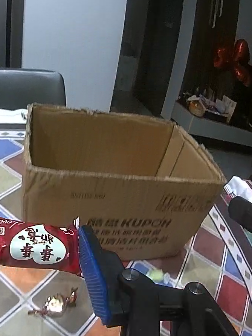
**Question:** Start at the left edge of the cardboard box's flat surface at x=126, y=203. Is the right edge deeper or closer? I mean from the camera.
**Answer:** Deeper.

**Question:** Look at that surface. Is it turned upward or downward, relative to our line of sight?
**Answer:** Down.

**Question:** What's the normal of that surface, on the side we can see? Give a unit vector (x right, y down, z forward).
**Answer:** (0.27, 0.61, -0.75)

